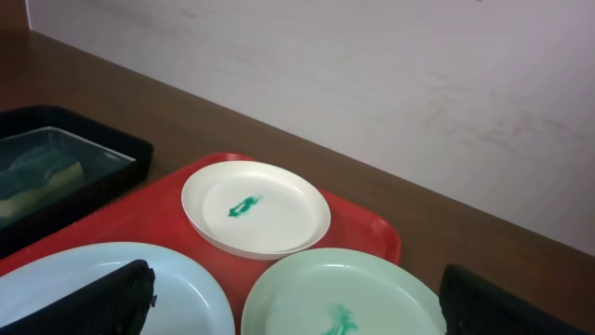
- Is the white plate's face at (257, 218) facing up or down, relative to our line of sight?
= up
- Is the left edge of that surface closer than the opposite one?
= yep
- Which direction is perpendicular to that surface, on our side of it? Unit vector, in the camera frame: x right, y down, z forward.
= (0.27, -0.83, -0.50)
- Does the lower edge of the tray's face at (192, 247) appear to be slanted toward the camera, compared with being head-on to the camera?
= yep
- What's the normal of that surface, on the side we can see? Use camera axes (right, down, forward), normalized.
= (0.27, -0.85, -0.46)
